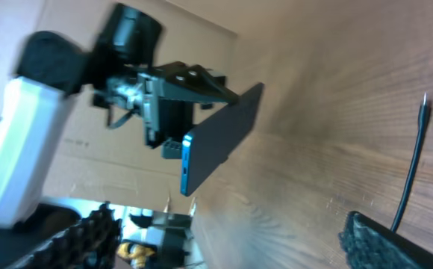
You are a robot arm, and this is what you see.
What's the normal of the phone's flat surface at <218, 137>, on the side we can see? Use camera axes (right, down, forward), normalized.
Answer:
[0.83, 0.33, -0.45]
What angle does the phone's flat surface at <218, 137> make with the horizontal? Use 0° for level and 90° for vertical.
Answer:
44°
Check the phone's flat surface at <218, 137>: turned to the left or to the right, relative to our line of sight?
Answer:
to the right
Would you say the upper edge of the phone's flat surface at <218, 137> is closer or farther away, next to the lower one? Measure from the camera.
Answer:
closer
